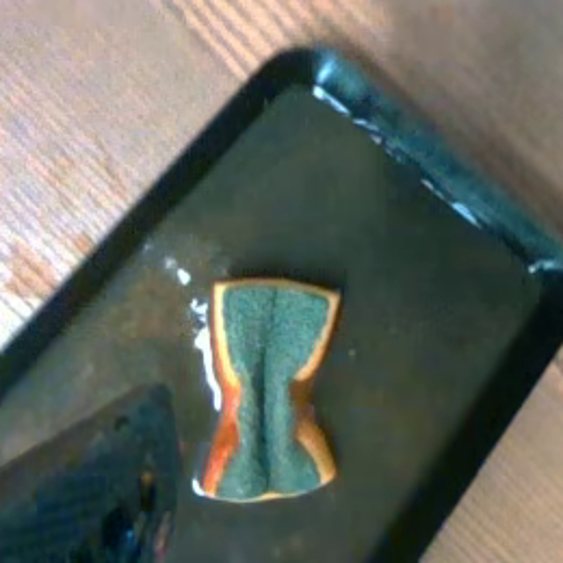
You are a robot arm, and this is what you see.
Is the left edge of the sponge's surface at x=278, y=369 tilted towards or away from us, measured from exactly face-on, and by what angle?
2° towards
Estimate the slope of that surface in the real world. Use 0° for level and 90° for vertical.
1°
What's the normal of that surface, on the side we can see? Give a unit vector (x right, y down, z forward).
[0.04, -0.01, -1.00]
